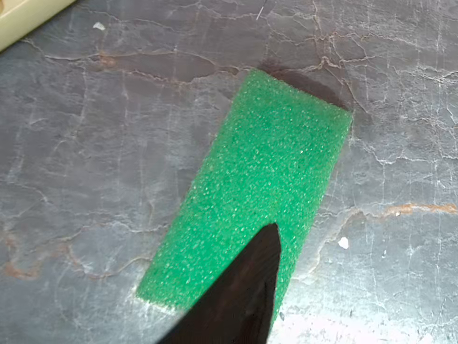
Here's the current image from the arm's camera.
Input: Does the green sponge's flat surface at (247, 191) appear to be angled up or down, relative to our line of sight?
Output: Down
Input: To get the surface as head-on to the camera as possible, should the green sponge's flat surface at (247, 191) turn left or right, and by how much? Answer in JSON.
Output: {"turn": "right", "degrees": 5}
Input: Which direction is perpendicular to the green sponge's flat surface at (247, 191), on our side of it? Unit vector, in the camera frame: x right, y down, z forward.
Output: [-0.14, 0.09, -0.99]
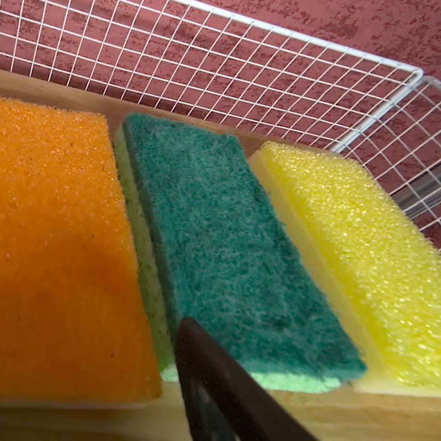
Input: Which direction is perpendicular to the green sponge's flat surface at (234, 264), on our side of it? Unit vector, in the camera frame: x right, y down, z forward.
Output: [0.56, -0.57, -0.60]
